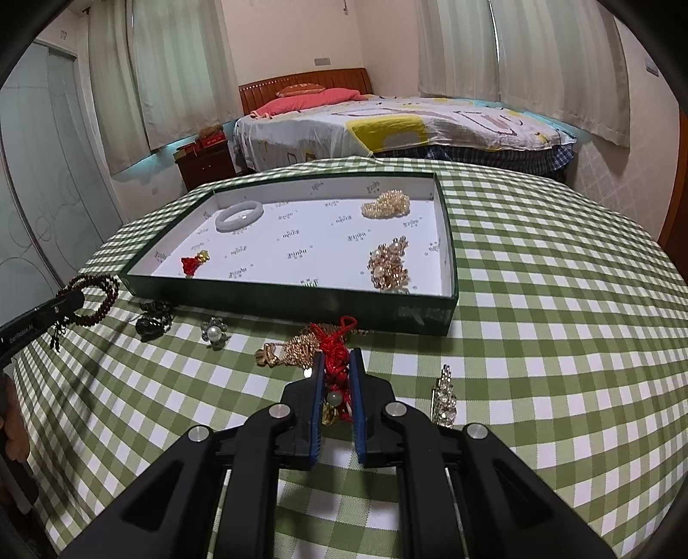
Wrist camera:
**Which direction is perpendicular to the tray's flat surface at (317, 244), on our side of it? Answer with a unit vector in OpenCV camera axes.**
x=-0.13, y=-0.75, z=-0.65

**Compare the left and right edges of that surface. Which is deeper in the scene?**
Left

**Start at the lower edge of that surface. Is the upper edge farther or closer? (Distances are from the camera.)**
Farther

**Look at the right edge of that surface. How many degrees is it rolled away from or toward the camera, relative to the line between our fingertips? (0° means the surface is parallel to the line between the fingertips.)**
Toward by 9°

